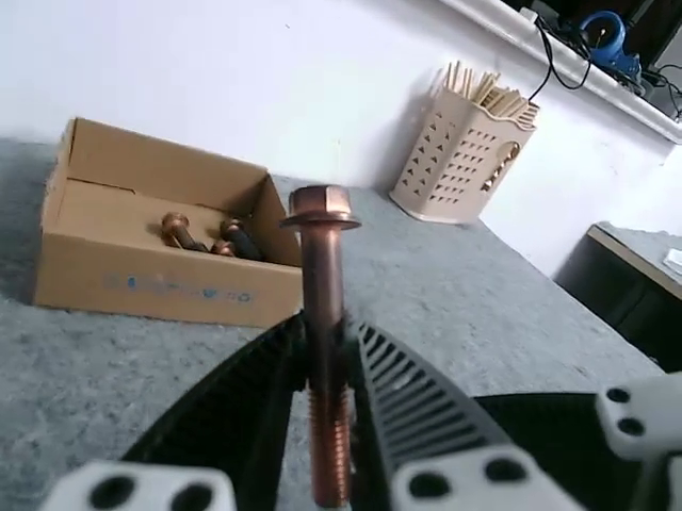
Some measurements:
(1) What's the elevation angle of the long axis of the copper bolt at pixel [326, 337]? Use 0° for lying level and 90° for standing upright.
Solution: 51 deg
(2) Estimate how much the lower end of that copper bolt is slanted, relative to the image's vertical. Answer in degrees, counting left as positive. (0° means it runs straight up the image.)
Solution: -3
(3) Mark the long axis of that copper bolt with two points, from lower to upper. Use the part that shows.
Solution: [334, 509] and [318, 185]
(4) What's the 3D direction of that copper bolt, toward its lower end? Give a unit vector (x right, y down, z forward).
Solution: [0.05, 1.00, 0.00]
